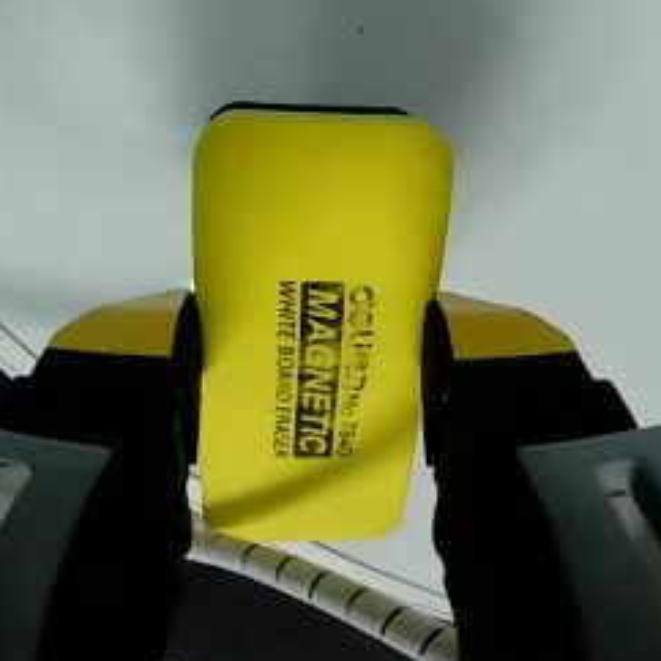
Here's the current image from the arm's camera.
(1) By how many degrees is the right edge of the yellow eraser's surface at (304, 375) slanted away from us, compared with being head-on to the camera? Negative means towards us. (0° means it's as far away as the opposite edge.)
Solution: 0
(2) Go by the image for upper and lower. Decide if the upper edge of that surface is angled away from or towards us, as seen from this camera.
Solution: Towards.
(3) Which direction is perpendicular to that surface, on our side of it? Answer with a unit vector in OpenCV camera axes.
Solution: (0.04, 0.47, -0.88)
